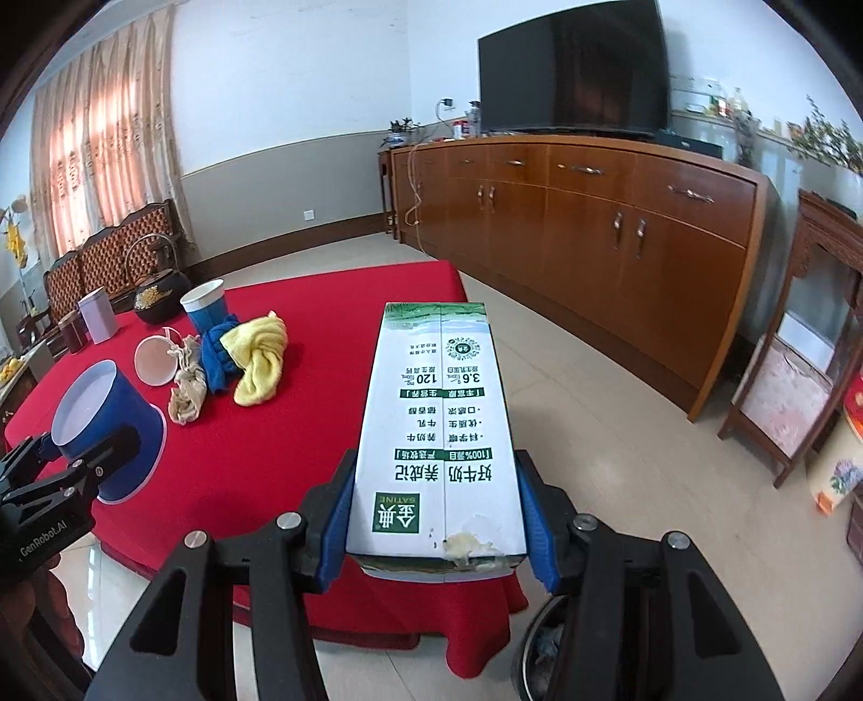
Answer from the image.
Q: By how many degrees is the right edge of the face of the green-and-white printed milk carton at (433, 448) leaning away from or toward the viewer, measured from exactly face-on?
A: 2° toward
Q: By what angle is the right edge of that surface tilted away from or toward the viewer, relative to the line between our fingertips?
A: 1° toward
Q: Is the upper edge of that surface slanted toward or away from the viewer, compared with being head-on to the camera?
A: Away
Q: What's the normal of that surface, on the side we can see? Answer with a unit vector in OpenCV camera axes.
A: [-0.03, -0.75, -0.66]
